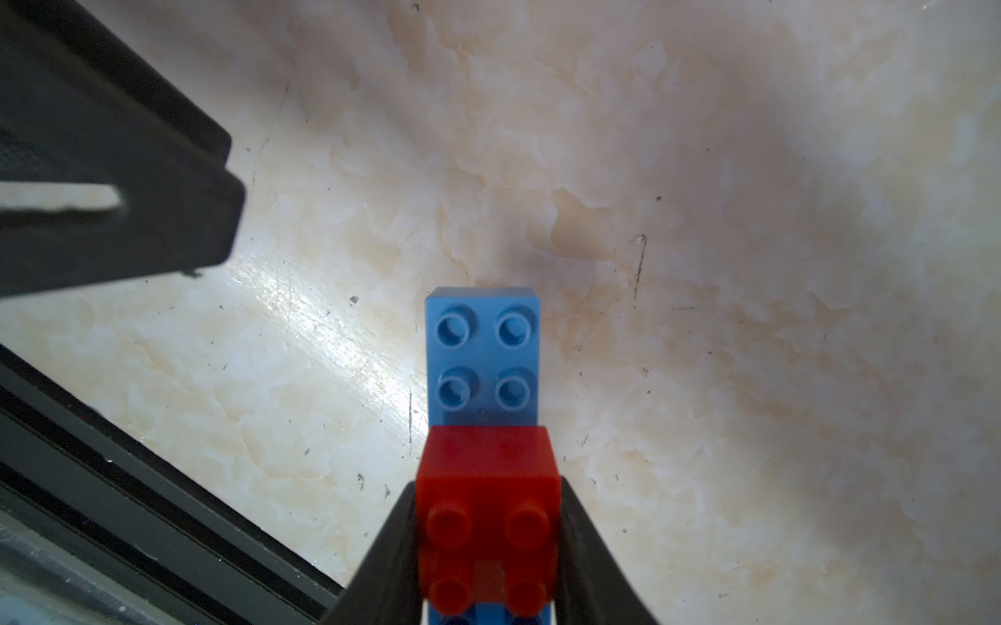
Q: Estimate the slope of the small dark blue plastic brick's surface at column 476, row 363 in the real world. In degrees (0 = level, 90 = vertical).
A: 7°
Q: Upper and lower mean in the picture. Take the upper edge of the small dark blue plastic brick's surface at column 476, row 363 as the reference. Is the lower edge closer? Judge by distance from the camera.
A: no
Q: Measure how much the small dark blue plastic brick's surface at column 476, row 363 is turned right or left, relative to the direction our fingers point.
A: right by 1°
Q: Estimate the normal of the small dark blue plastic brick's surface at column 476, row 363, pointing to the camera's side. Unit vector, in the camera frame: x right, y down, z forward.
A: [0.04, 0.08, -1.00]
